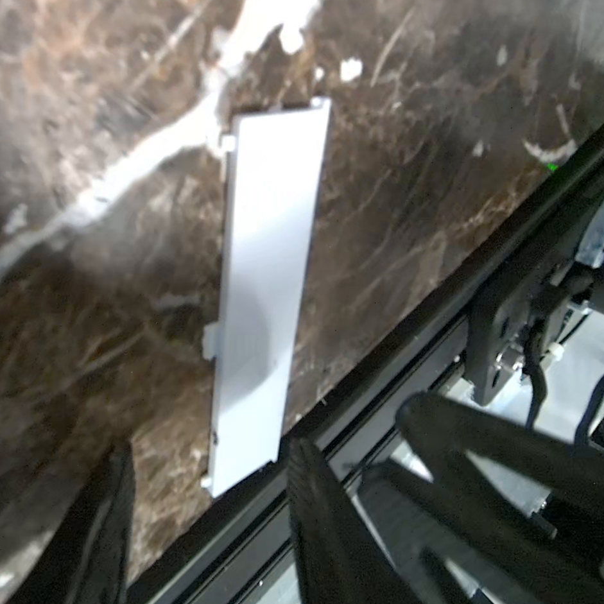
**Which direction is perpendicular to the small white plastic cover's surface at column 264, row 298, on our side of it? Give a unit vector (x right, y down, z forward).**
(0.69, 0.47, -0.55)

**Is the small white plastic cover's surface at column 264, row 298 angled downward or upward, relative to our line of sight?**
down

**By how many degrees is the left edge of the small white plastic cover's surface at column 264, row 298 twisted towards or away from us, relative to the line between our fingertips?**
towards by 33°

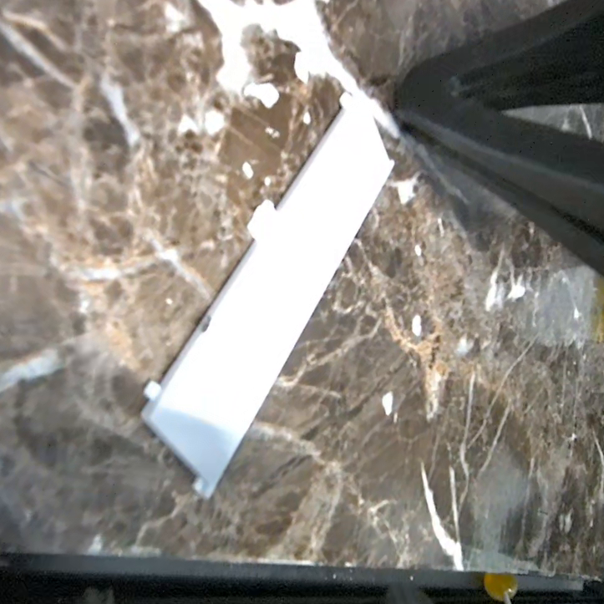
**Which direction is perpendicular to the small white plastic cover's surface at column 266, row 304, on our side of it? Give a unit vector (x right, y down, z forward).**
(0.78, 0.04, -0.62)

